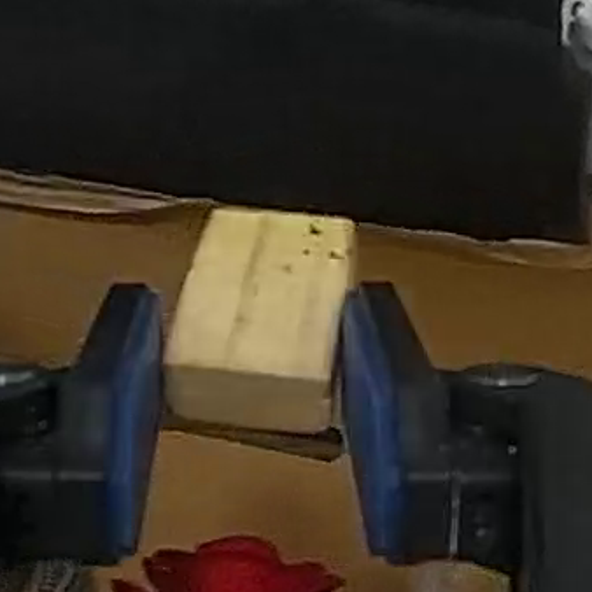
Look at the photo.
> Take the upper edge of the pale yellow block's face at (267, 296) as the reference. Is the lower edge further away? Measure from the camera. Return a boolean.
False
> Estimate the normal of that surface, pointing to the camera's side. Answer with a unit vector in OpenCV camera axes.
[0.00, -0.72, -0.70]
